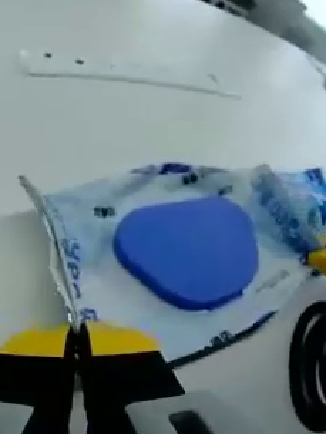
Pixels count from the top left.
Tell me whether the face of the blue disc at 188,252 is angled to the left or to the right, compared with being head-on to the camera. right
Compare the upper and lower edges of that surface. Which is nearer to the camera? lower
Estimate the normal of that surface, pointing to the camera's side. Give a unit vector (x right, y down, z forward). (0.42, -0.54, -0.72)
